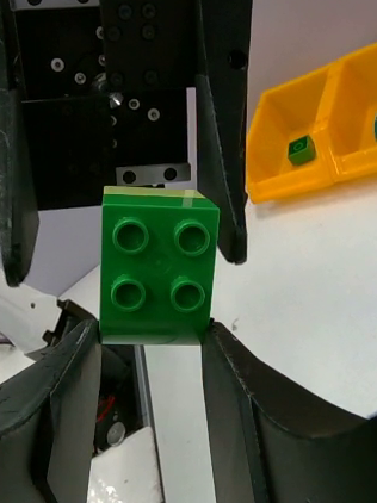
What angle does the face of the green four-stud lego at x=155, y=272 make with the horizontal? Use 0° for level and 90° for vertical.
72°.
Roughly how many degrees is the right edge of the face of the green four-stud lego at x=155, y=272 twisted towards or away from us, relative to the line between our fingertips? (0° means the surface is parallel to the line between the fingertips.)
Away from us by 4°.
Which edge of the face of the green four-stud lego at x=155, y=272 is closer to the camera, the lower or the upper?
The upper edge.
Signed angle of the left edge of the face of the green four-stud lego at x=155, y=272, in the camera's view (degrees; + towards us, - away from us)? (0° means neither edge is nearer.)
4
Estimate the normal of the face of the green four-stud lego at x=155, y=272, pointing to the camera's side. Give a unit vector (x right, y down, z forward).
[0.13, 0.23, -0.96]
